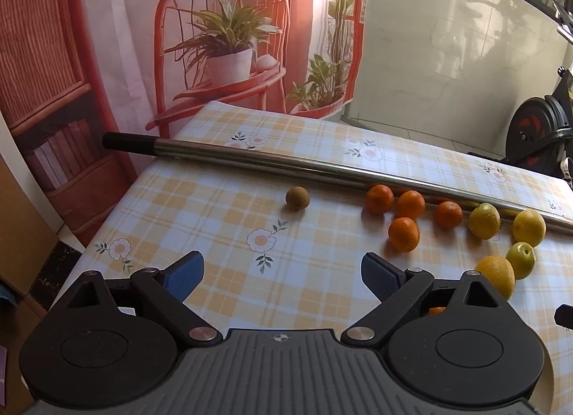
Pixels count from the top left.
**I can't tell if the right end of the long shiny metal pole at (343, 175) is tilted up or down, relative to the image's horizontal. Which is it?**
Down

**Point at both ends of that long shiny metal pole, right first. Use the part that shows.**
(527, 212) and (153, 147)

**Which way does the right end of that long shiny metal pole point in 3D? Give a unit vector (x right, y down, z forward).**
(0.97, 0.18, -0.14)

